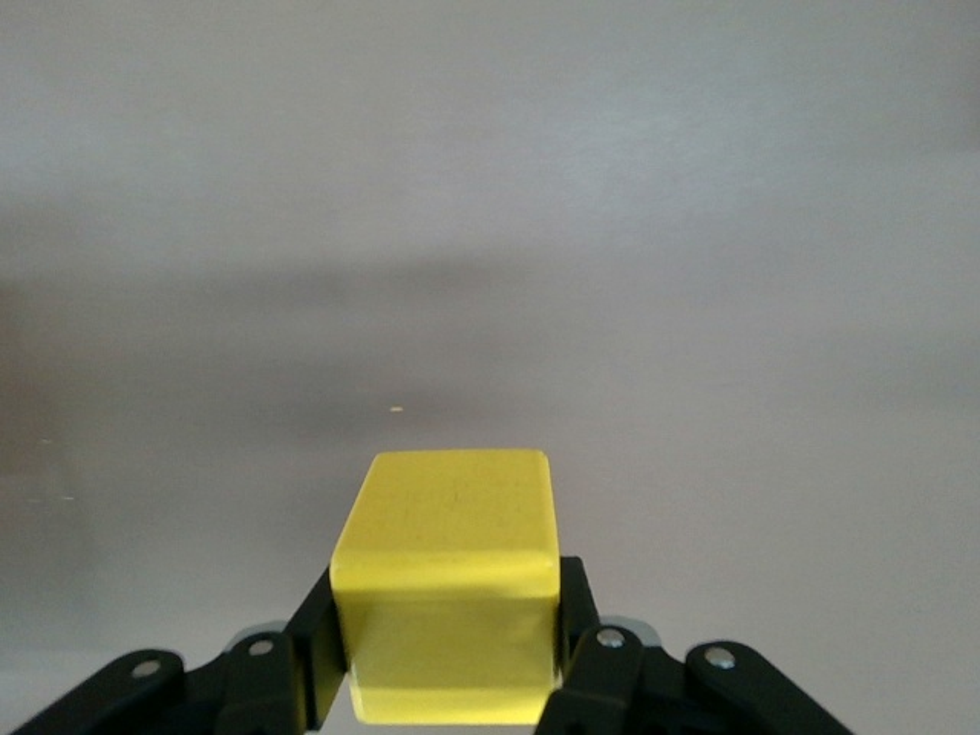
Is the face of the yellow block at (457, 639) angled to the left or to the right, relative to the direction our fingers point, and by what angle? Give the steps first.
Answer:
Normal (right, down, forward): x=-0.04, y=0.32, z=-0.95
Fingers: x=0.00, y=-0.11, z=0.99
Result: 3° left
